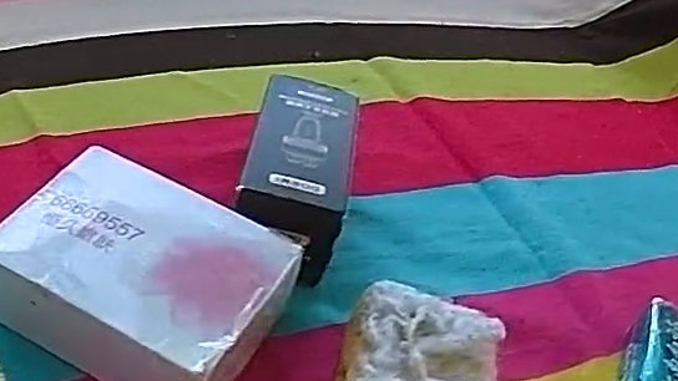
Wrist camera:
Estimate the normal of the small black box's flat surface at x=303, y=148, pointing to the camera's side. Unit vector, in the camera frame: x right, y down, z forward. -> x=0.25, y=-0.75, z=-0.61
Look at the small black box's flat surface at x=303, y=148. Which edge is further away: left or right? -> the right edge
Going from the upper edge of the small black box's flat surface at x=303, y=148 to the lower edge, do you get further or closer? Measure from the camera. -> closer
